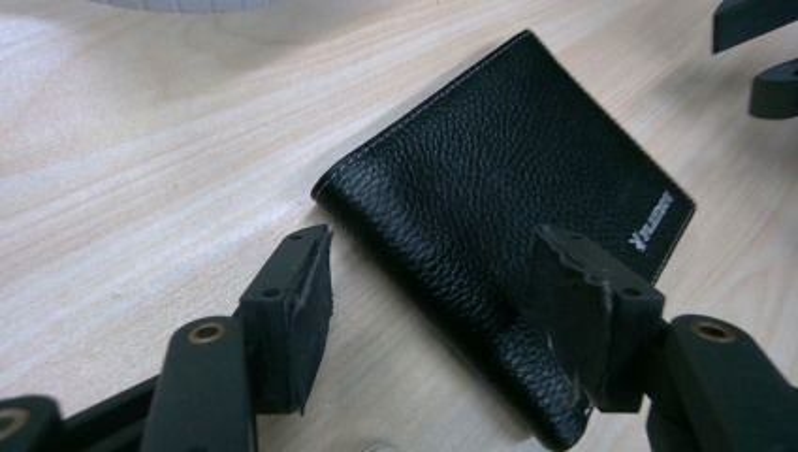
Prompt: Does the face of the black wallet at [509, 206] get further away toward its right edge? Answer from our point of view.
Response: Yes

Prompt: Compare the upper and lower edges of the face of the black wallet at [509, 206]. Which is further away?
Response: Upper

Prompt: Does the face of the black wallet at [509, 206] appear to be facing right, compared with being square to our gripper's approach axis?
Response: Yes

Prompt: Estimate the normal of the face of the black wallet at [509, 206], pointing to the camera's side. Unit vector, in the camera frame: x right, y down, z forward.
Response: (0.30, -0.33, -0.90)

